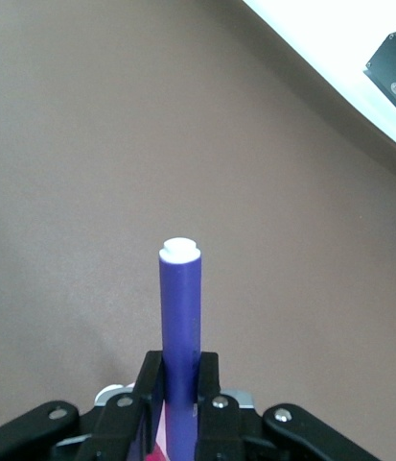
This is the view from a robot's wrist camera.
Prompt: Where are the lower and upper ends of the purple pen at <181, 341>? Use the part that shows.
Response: <180, 460> and <181, 237>

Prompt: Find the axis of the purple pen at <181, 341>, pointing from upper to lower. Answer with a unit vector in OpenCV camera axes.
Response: [-0.02, 0.96, 0.26]

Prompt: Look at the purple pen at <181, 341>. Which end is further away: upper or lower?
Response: lower

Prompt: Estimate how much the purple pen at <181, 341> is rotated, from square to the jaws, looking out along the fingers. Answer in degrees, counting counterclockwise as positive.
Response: -3

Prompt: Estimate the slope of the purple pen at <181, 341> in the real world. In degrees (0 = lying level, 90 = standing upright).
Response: 40°

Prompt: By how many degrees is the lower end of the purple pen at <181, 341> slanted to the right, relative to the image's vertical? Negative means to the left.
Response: 0

